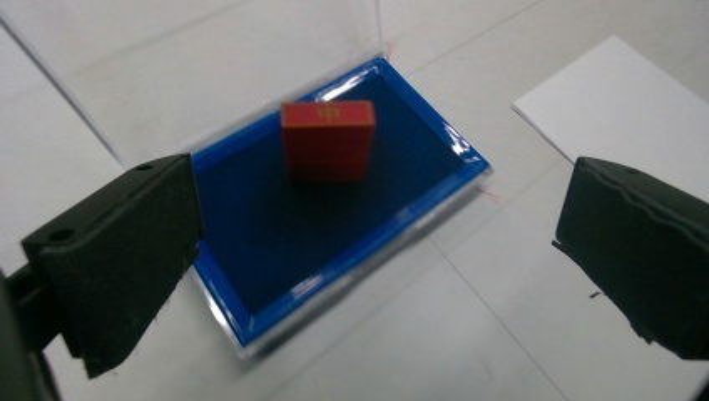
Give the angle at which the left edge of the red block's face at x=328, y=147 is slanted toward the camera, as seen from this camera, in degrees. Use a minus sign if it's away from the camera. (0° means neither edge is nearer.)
2

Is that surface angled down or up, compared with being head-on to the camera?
Down

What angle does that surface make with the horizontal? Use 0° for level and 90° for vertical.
86°

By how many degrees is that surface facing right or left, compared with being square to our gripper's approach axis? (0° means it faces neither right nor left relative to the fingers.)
5° right

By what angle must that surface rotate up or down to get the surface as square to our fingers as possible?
Turn it 44° up

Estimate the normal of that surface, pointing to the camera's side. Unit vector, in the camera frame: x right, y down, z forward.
x=0.06, y=0.88, z=-0.48

